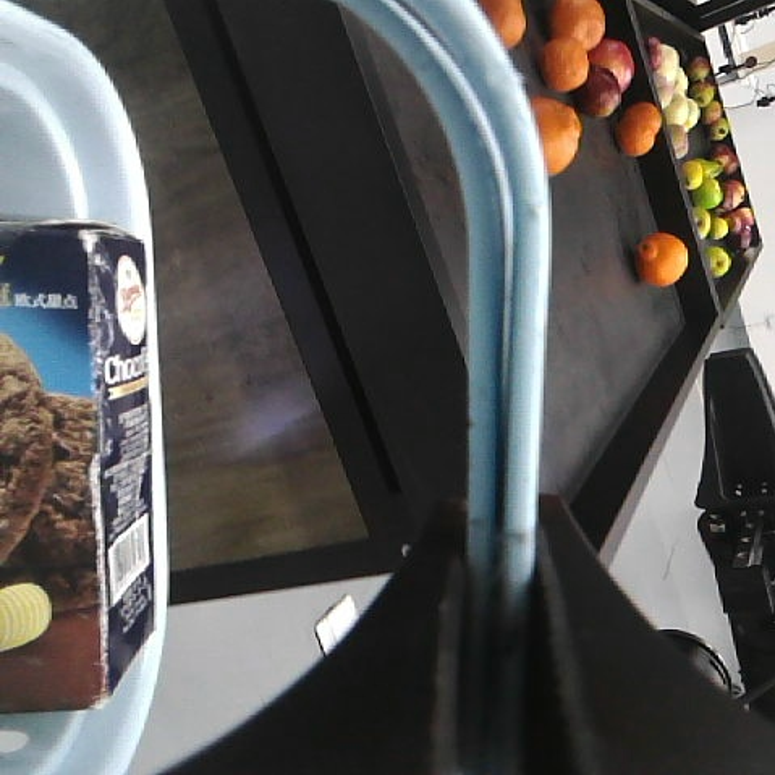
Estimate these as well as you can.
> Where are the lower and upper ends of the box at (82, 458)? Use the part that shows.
(85, 707) and (78, 222)
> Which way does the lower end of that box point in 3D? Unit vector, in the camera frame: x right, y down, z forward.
[-0.01, 0.99, 0.12]
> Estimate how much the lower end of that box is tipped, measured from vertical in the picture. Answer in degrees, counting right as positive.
1
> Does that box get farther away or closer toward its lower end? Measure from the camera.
Farther away.
